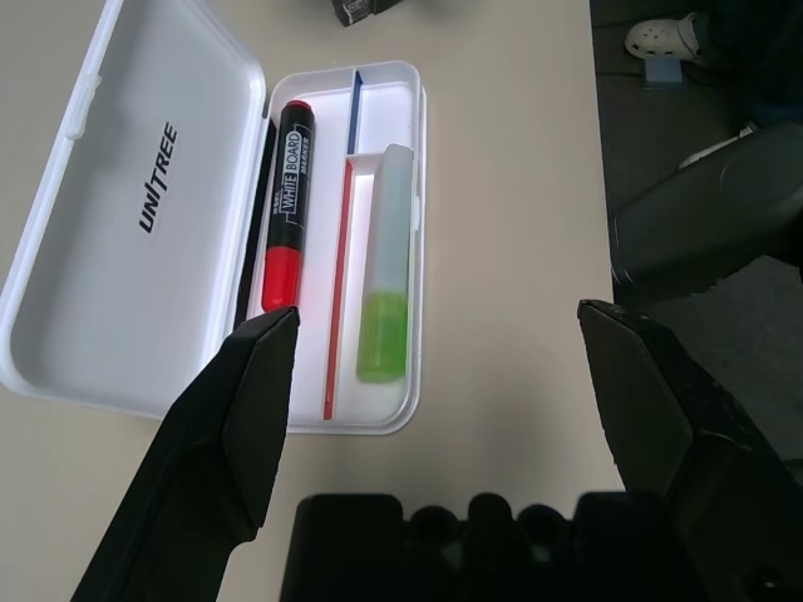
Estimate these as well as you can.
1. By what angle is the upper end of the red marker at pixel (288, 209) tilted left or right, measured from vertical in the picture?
6 deg right
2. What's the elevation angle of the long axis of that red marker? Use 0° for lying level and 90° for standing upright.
1 deg
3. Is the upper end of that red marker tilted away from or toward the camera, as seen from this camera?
away
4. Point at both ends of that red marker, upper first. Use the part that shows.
(299, 100) and (278, 311)
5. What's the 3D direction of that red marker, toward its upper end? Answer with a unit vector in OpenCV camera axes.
(0.00, -0.93, 0.36)
